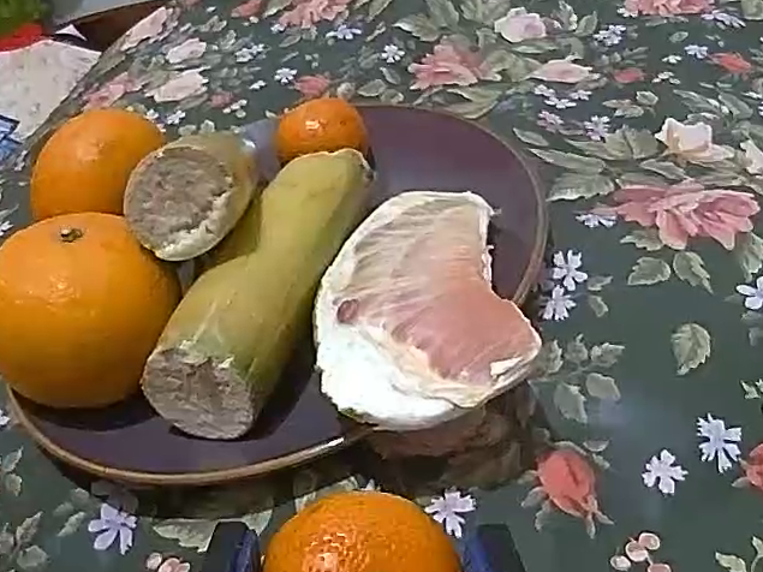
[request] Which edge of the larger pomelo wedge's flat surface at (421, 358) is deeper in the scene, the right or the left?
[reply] the left edge
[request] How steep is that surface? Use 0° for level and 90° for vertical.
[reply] 14 deg
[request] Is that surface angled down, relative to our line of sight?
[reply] no
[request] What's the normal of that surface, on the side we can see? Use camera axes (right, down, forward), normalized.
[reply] [-0.29, -0.76, -0.58]
